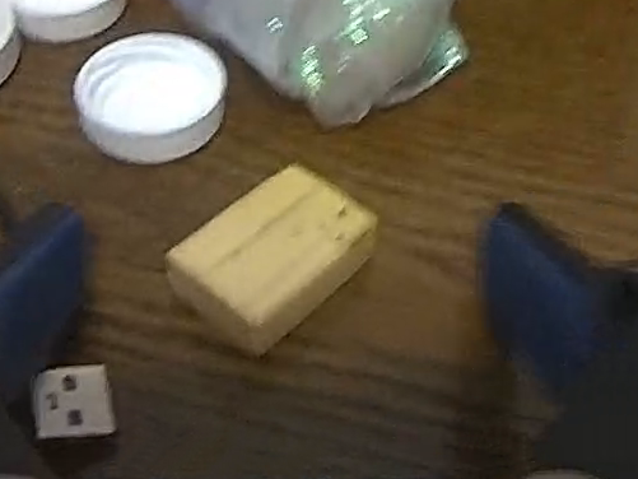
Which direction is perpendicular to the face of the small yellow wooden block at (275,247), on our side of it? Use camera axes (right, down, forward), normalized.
x=0.08, y=-0.59, z=-0.80
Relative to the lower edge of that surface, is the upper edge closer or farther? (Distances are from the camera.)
farther
